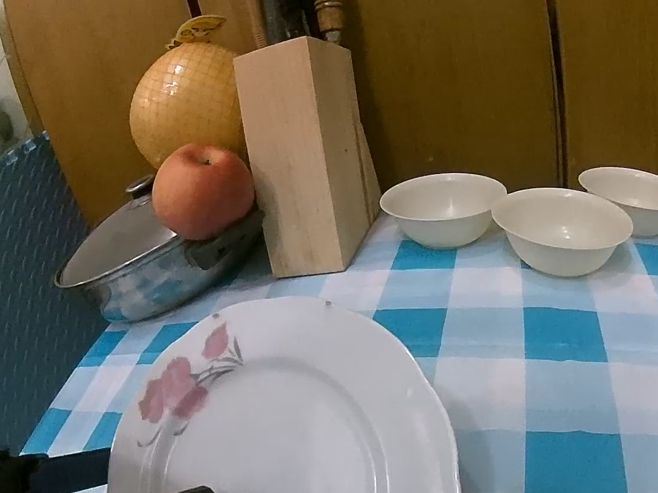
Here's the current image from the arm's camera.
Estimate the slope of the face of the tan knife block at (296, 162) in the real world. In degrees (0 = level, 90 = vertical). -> 77 degrees
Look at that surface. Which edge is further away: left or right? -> the left edge
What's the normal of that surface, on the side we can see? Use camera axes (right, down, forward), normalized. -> [-0.33, 0.28, -0.90]
